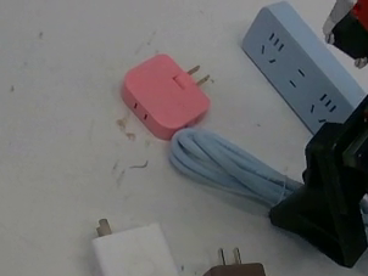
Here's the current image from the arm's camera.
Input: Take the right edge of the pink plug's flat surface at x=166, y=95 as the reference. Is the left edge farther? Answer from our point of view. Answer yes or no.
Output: no
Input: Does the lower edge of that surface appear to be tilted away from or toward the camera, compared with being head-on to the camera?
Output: toward
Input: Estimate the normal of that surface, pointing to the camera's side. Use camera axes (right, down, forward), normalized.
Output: (0.27, -0.55, -0.79)
